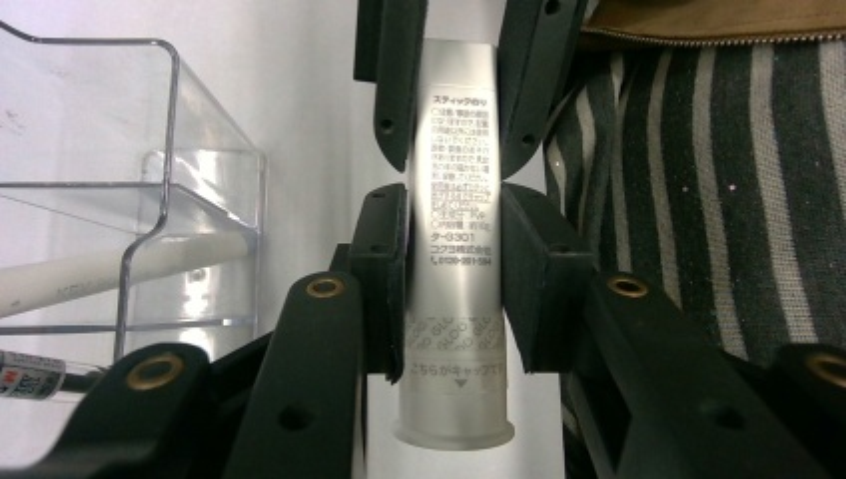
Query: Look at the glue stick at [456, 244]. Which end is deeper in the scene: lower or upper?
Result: The upper end
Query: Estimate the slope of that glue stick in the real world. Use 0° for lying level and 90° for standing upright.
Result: 0 degrees
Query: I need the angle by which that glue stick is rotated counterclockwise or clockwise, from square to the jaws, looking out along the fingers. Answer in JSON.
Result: {"direction": "clockwise", "degrees": 2}
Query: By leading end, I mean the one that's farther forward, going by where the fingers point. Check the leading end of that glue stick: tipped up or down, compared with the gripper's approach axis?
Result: Up
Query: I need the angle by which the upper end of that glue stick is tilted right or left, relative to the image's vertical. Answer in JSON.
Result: {"direction": "right", "degrees": 2}
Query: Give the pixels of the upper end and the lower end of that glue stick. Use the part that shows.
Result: [462, 39] and [450, 450]
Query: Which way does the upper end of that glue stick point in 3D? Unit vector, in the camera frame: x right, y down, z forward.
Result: (0.04, -0.98, 0.17)
